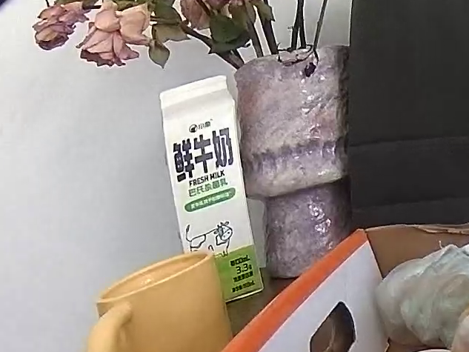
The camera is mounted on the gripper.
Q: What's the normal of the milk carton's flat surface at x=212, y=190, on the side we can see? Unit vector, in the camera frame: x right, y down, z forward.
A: [0.14, -0.03, -0.99]
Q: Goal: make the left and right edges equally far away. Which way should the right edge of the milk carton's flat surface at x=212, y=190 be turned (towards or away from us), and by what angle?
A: Turn it towards us by 6°.
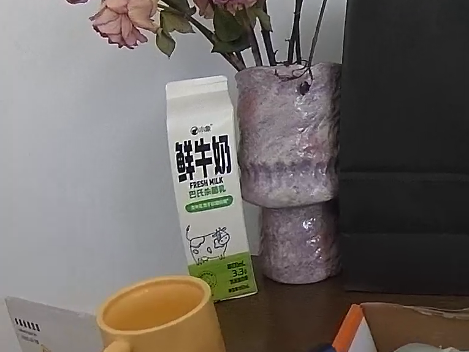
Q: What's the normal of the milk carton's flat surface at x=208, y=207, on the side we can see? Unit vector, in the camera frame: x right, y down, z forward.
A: [0.14, 0.13, -0.98]
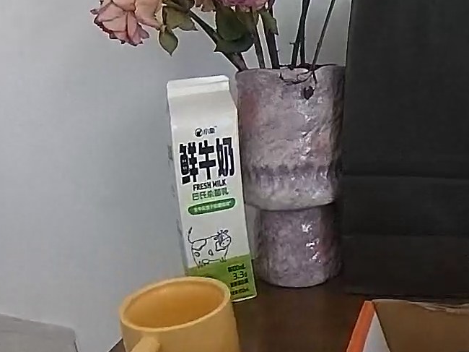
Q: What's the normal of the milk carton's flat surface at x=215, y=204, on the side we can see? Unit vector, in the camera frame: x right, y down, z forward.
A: [0.22, 0.14, -0.96]
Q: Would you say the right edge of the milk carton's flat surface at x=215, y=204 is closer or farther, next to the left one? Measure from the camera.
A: Farther.
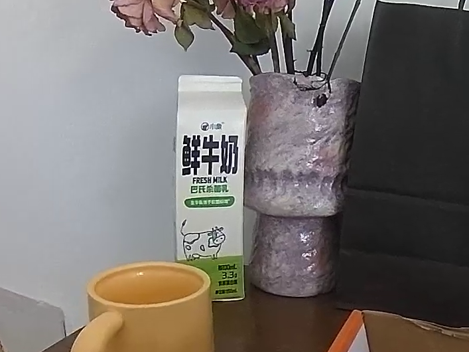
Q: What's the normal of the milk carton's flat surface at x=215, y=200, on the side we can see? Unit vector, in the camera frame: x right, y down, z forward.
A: [0.17, 0.11, -0.98]
